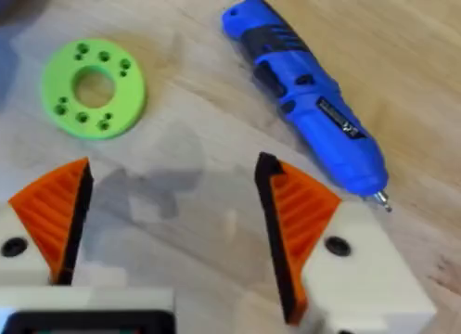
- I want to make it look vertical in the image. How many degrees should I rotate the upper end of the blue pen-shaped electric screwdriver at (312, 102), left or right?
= turn it right by 36 degrees
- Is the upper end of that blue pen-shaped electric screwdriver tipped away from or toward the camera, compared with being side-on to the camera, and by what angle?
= away from the camera by 2 degrees
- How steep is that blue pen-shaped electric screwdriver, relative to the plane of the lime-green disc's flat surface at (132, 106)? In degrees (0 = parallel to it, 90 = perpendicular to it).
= 4 degrees
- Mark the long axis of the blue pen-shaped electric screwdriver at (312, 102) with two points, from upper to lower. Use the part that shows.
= (237, 1) and (391, 210)
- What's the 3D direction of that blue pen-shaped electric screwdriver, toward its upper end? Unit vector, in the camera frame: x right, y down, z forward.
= (-0.55, -0.83, 0.01)
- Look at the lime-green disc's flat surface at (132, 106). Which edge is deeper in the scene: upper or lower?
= the upper edge
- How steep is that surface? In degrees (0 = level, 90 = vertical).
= 1 degree
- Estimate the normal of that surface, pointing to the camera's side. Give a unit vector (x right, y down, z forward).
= (0.24, -0.09, -0.97)
